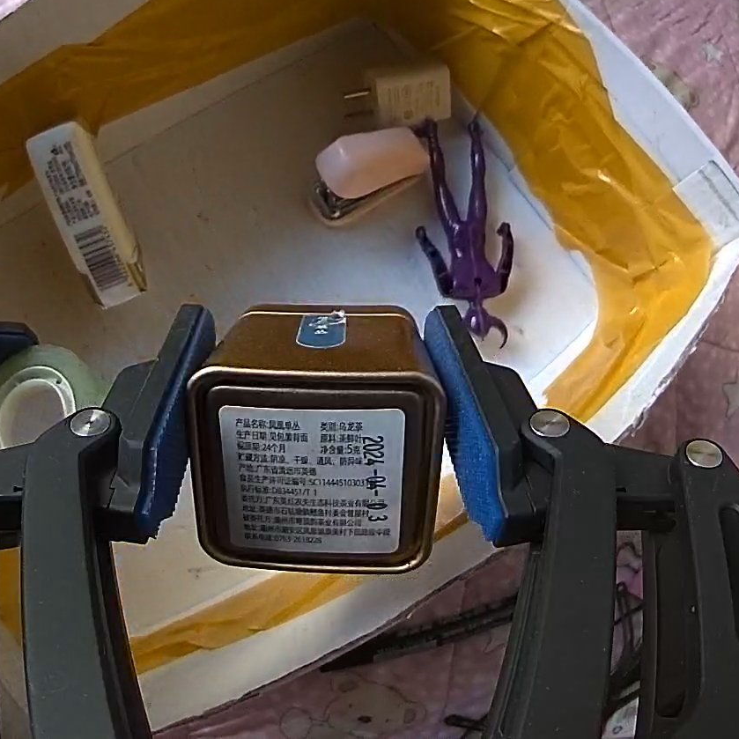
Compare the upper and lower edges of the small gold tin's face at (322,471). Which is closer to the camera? upper
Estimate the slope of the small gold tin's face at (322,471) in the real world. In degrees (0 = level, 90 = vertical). 21°
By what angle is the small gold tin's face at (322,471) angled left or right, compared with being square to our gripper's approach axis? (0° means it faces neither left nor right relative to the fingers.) 2° left
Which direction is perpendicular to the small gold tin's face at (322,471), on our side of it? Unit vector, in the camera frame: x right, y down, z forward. x=0.07, y=0.26, z=-0.96
